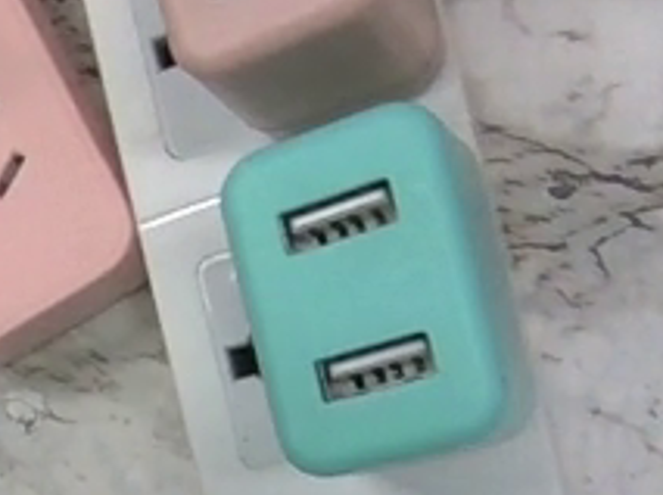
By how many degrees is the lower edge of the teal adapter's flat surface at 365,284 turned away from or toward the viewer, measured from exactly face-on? toward the viewer by 5°
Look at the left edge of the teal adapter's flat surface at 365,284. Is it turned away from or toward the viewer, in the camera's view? away from the viewer
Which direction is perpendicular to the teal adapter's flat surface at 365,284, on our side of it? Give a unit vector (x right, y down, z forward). [-0.20, -0.12, -0.97]
